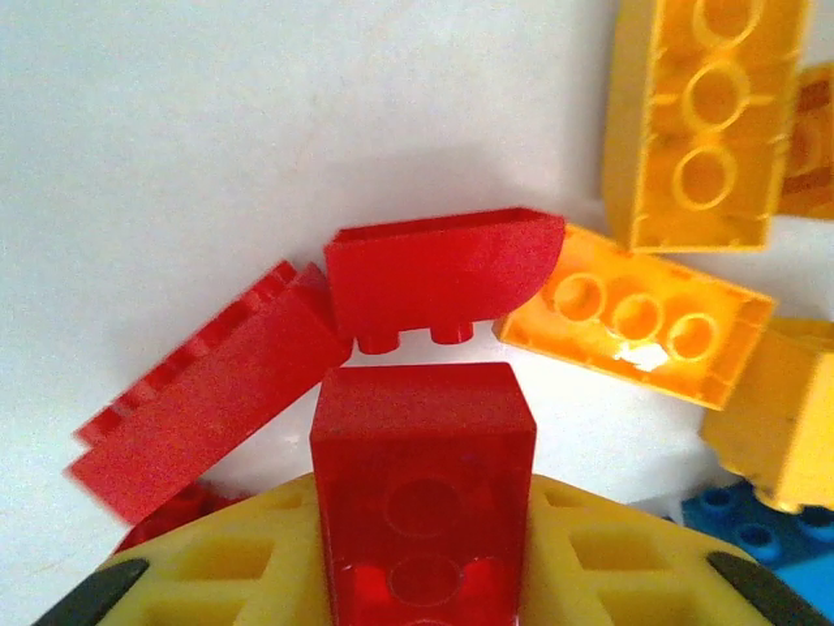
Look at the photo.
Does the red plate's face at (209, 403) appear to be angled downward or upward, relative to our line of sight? Down.
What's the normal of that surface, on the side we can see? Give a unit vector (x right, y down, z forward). (0.05, 0.26, -0.97)
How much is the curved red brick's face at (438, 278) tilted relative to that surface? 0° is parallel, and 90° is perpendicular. 3°.
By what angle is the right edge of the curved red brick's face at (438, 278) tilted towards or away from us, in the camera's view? 6° away.
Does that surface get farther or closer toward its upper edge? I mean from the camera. Closer.
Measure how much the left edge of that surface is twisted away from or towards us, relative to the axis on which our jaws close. 4° towards.
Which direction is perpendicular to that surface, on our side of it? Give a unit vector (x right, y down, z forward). (0.06, 0.30, -0.95)
